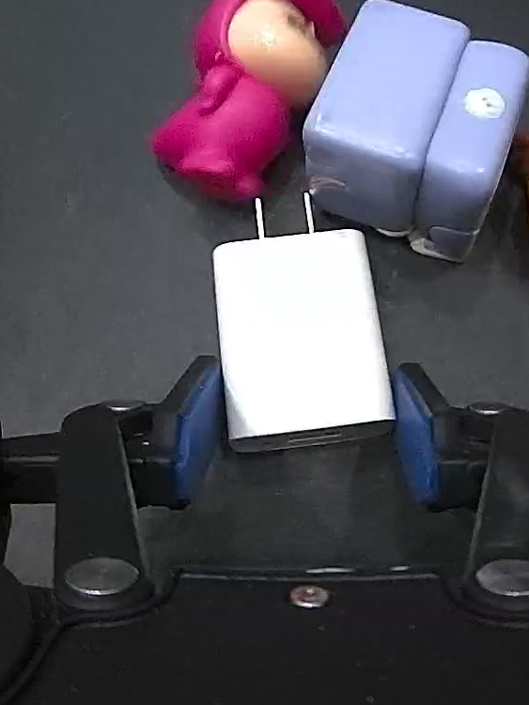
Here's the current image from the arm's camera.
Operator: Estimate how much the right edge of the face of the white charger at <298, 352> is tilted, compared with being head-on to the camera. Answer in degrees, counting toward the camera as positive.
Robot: 2
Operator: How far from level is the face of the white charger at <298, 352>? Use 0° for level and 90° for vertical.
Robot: 6 degrees
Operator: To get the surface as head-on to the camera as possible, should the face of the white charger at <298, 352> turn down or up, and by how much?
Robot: turn it down by 20 degrees
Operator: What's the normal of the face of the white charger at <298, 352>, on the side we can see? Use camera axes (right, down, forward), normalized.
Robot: [-0.08, -0.34, -0.94]
